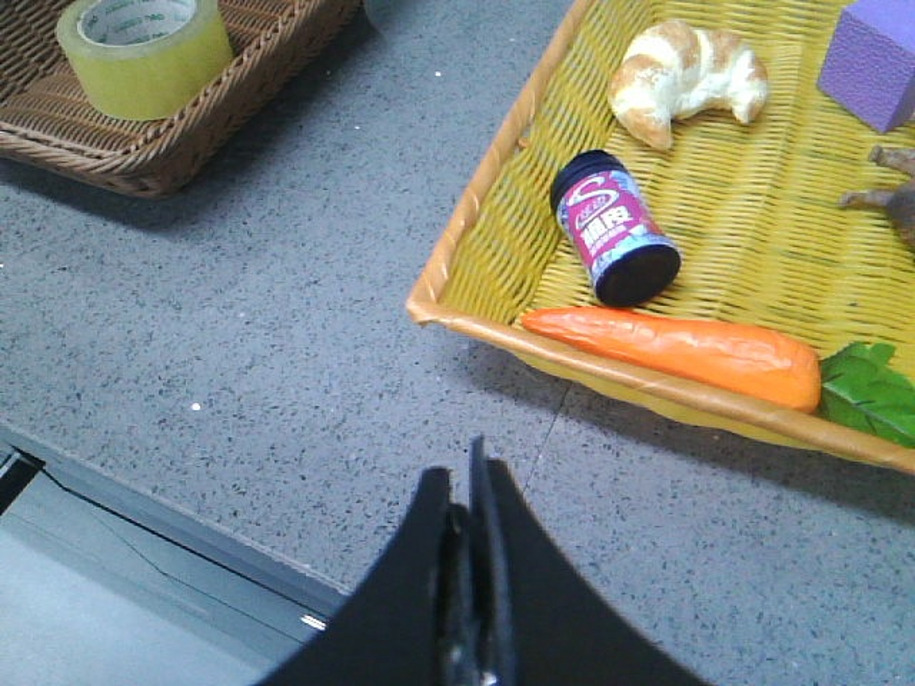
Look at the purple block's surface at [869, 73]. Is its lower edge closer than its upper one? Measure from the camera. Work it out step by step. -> Normal (right, down, forward): [-0.88, 0.45, -0.16]
Result: No.
